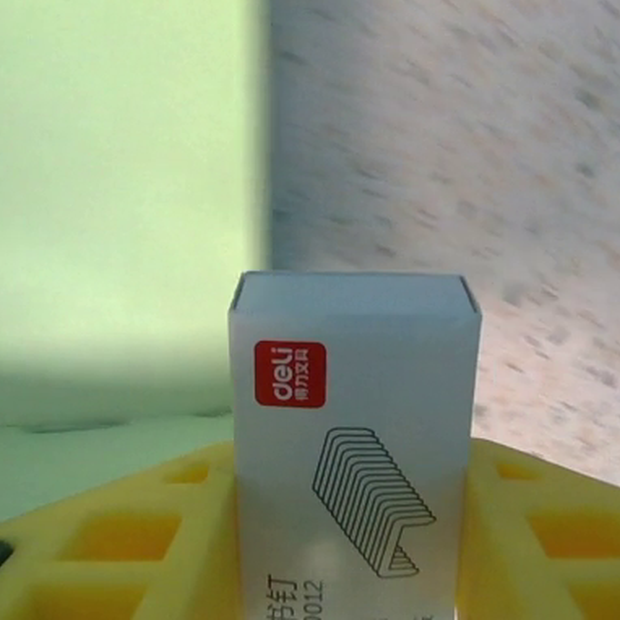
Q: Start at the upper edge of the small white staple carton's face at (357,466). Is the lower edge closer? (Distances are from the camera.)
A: No.
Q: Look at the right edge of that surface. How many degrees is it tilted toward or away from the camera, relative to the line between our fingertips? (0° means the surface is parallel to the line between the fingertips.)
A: 0°.
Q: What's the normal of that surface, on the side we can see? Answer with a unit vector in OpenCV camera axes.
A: x=-0.04, y=0.37, z=-0.93
